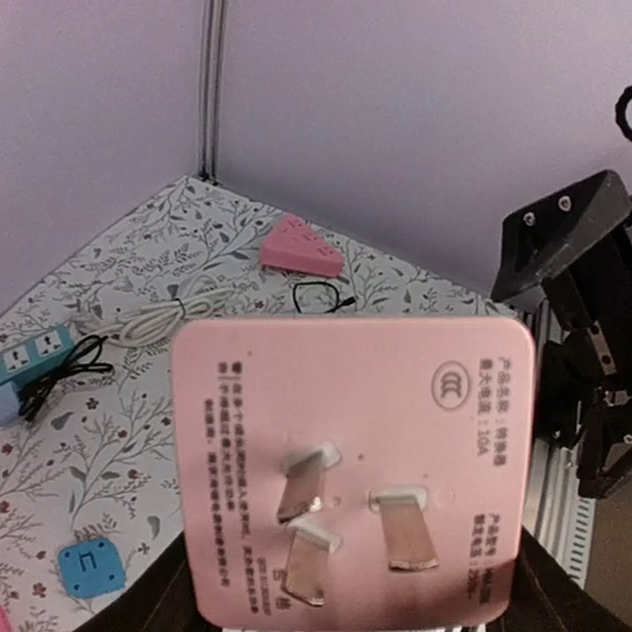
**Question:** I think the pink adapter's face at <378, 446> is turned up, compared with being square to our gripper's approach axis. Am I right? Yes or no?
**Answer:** yes

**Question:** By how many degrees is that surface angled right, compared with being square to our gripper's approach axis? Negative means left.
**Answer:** 1

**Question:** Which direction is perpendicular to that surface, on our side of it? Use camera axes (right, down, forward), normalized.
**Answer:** x=-0.06, y=0.03, z=-1.00

